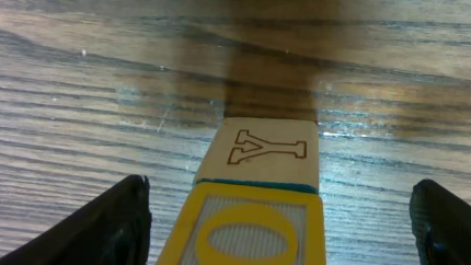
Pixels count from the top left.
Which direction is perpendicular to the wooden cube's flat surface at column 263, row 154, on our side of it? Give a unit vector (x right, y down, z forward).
x=-0.05, y=-0.86, z=-0.51
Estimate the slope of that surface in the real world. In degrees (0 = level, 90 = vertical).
90°
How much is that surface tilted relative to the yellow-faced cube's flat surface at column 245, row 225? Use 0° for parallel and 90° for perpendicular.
4°
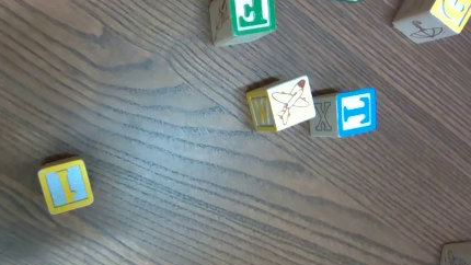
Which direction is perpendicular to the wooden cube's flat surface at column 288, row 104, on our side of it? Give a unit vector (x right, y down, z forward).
x=0.44, y=0.00, z=-0.90
